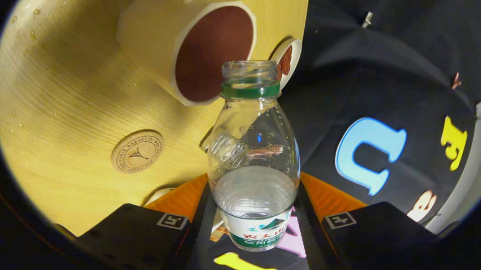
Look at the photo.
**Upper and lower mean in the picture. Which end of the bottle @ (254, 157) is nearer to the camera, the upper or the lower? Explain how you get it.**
Ends: upper (250, 60); lower (260, 251)
Axis, lower to upper (right, down, forward): [-0.04, -0.98, -0.21]
Result: Upper

